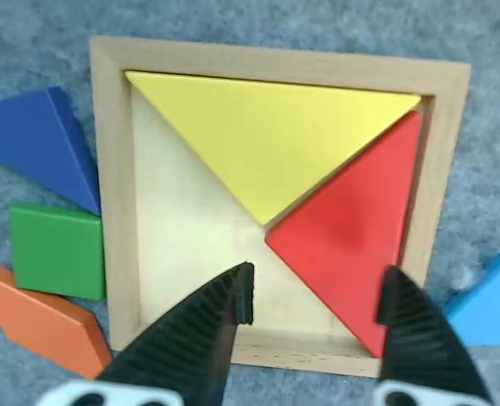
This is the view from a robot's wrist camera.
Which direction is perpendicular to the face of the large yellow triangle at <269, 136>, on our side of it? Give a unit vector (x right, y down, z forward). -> (-0.13, 0.30, -0.95)
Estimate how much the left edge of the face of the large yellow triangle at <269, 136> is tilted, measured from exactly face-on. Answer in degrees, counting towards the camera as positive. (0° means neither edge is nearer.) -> -5
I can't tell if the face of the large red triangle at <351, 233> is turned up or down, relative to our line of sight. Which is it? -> Down.
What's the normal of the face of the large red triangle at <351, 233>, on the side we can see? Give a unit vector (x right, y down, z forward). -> (-0.13, 0.31, -0.94)
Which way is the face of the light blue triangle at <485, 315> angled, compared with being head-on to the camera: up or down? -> Down.
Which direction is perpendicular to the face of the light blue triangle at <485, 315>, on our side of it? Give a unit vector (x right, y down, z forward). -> (-0.21, 0.21, -0.96)
